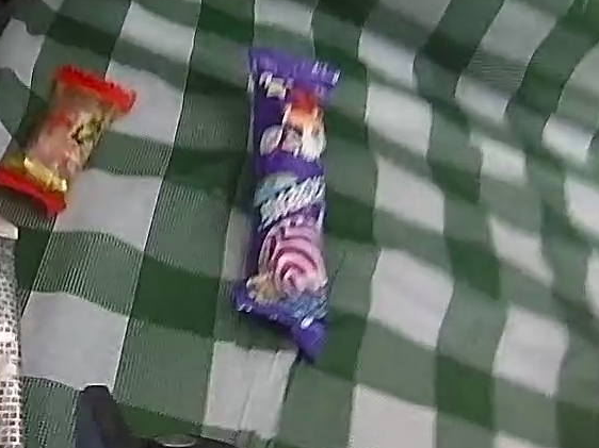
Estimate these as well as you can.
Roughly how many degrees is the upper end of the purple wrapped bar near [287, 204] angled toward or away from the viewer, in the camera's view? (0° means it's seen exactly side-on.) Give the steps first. Ends: upper [282, 47]; lower [284, 360]
Axis, lower to upper (right, down, forward): [-0.01, -0.87, 0.49]
Result: 32 degrees away from the viewer
